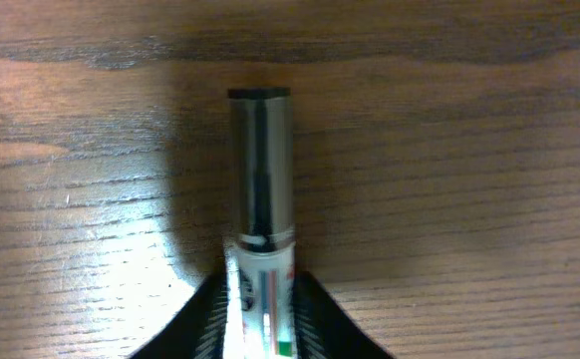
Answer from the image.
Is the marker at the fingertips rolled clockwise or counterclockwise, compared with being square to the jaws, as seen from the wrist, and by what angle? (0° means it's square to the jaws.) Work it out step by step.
Ends: upper (x=259, y=87); lower (x=269, y=358)
Axis, lower to upper (right, down, forward): x=-0.02, y=-0.98, z=-0.21
Fingers: x=-0.08, y=-0.42, z=0.90
Result: 3 degrees counterclockwise

